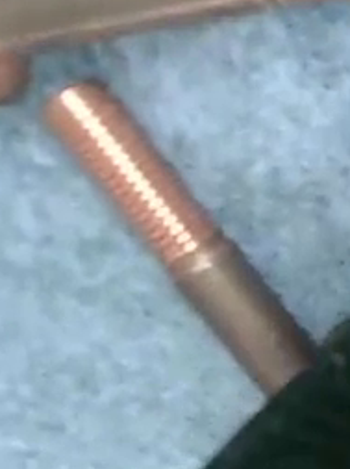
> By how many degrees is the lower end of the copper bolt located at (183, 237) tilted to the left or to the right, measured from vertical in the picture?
to the right by 38 deg
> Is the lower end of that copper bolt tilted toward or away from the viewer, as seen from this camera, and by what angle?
away from the viewer by 8 deg
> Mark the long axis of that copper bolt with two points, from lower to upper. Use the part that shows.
(294, 377) and (66, 88)
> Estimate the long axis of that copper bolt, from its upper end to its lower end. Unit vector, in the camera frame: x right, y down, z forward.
[0.59, 0.80, 0.12]
